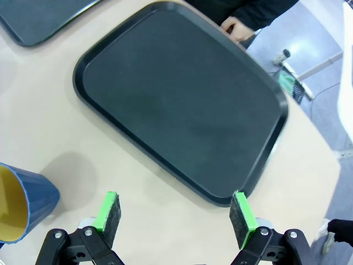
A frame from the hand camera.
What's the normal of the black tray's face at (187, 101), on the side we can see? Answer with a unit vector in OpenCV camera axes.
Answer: x=0.24, y=-0.18, z=-0.95
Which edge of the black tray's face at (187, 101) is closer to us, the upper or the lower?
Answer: the lower edge
